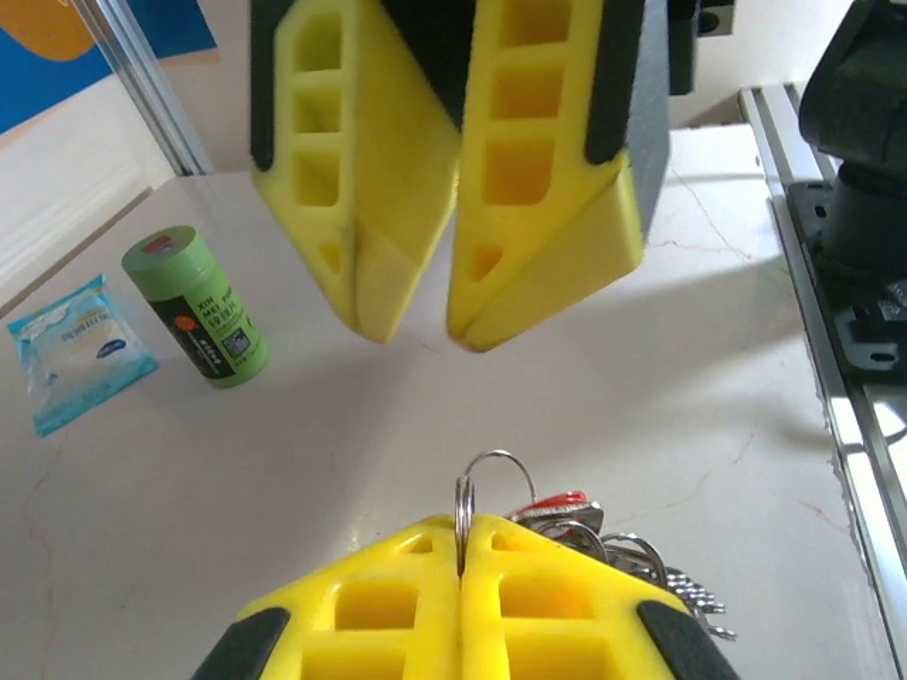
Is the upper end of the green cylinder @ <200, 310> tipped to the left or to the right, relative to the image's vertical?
left

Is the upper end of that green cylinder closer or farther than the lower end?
closer

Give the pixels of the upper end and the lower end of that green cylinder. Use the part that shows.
<153, 234> and <245, 381>

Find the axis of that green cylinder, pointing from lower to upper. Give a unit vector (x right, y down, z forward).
x=-0.21, y=-0.75, z=-0.63

